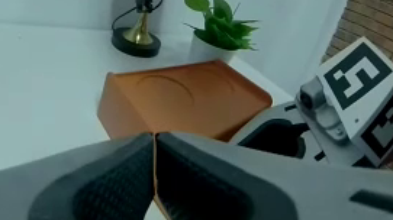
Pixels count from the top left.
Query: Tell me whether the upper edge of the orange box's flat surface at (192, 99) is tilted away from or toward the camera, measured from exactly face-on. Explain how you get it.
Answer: Normal (right, down, forward): x=0.39, y=-0.71, z=-0.59
Result: away
